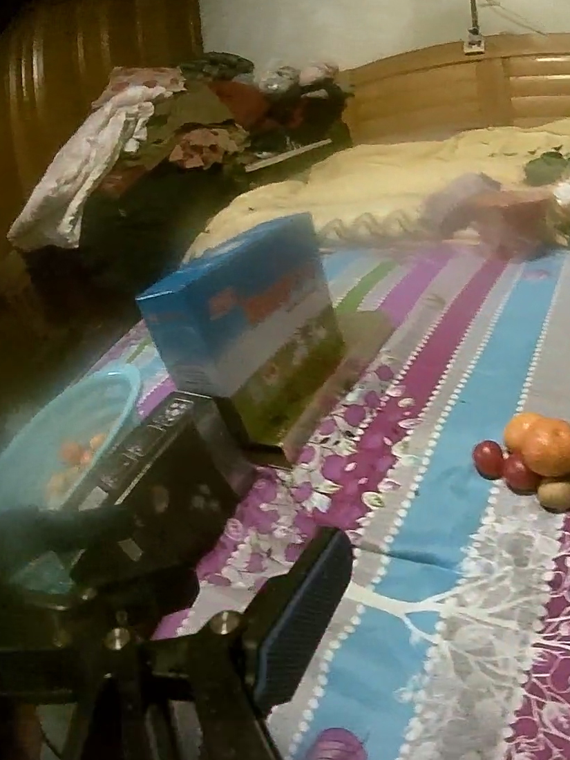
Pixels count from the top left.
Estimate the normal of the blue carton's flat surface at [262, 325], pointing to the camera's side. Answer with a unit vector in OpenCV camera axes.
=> [0.74, 0.06, -0.67]
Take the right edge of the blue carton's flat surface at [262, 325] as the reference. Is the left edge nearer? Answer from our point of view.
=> yep
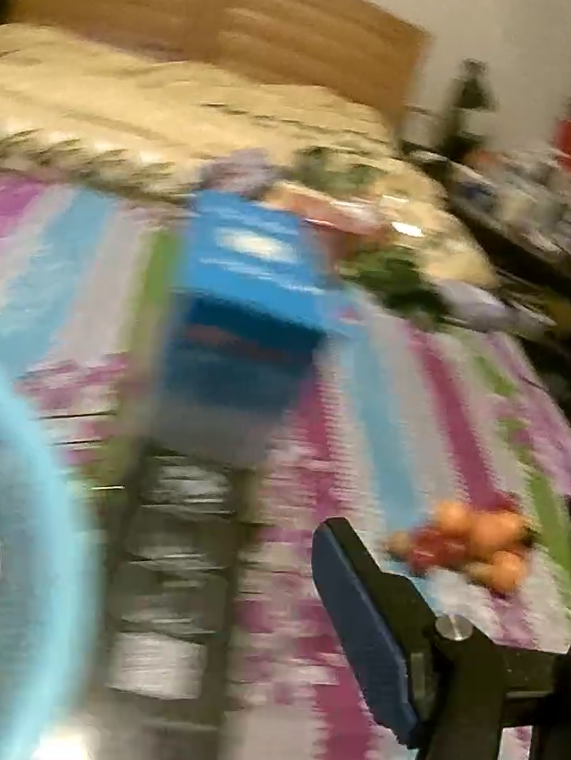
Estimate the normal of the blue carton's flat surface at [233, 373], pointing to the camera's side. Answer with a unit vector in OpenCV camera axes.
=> [0.13, 0.58, -0.80]
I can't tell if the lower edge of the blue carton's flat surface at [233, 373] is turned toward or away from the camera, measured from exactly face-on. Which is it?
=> away from the camera
